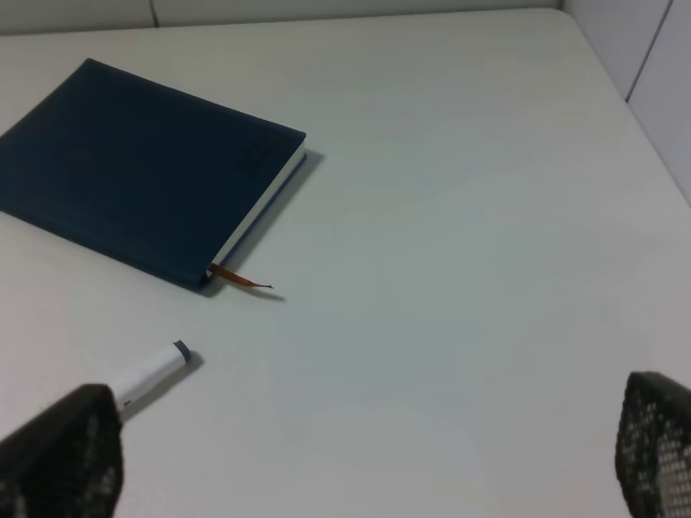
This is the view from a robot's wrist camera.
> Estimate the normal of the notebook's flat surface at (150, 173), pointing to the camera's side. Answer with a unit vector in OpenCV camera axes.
x=0.02, y=-0.62, z=-0.79
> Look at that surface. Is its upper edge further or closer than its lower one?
Further.
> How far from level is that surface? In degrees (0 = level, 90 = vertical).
2°.
